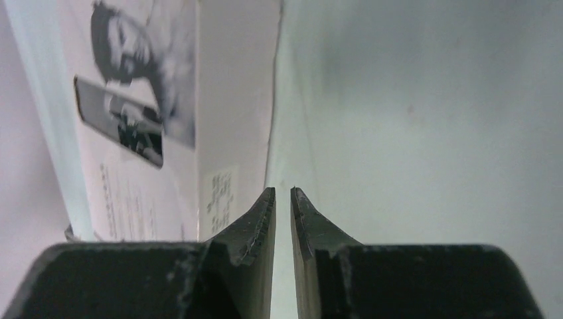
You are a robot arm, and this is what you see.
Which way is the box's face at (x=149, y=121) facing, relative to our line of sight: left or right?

Left

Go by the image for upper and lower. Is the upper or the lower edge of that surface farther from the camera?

Lower

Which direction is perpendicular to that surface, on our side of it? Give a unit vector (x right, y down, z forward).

x=-0.60, y=0.25, z=-0.76

